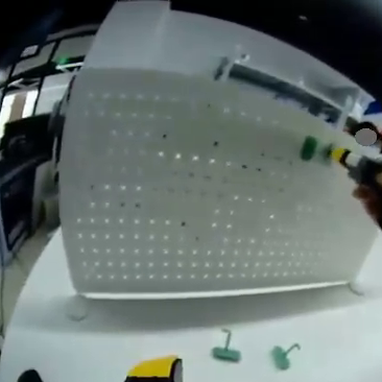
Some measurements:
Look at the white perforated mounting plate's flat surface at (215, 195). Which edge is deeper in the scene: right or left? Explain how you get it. Normal (right, down, forward): [0.10, 0.29, -0.95]
Result: right
